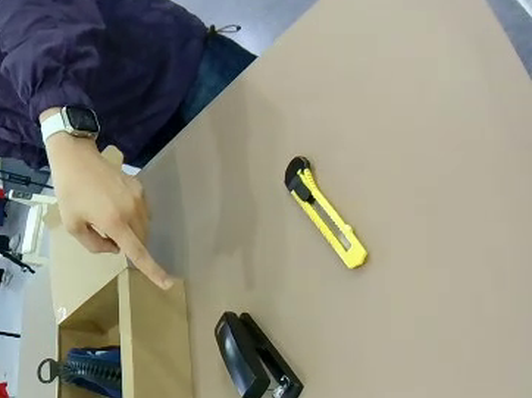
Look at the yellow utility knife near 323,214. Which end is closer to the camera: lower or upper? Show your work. Ends: upper 285,164; lower 359,266
Axis, lower to upper (right, down, forward): [-0.42, -0.62, 0.66]
Result: The lower end.
